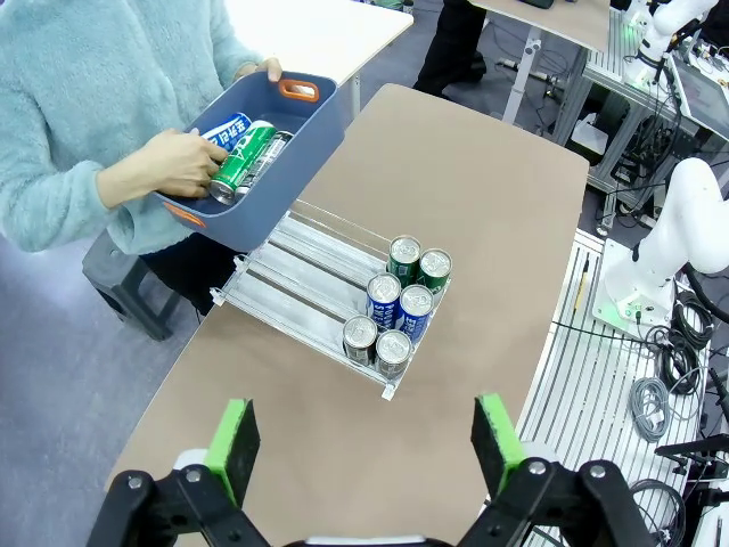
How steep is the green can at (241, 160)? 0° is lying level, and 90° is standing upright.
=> 5°
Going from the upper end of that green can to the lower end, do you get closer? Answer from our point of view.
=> yes
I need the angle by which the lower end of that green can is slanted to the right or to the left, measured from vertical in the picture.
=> 33° left
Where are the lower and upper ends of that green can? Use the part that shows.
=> (216, 199) and (267, 121)
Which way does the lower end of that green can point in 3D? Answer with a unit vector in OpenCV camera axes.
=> (-0.36, 0.86, -0.36)
